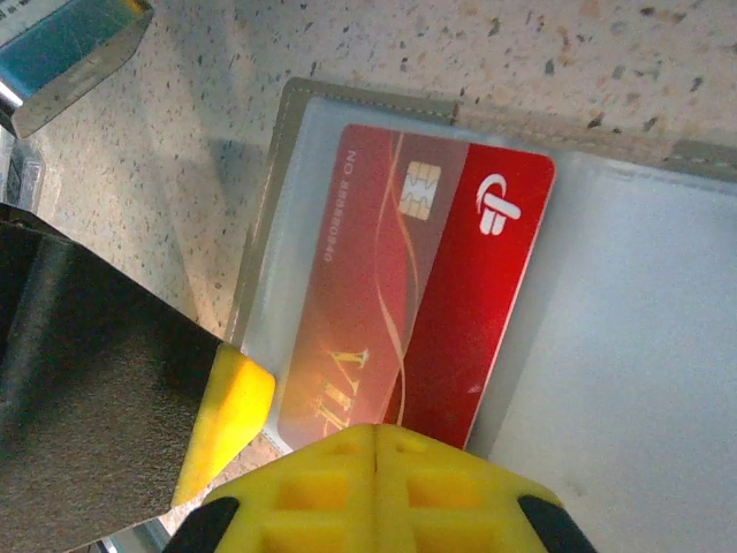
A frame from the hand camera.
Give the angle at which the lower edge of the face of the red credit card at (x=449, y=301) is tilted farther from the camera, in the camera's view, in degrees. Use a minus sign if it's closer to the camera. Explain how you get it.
Normal (right, down, forward): [-0.64, -0.08, -0.76]
Result: -2

